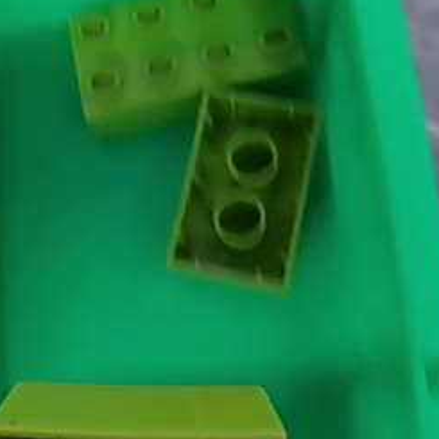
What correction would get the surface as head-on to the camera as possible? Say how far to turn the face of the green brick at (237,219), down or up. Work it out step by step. Normal (right, down, forward): [-0.11, -0.16, -0.98]
Result: turn it 9 deg down
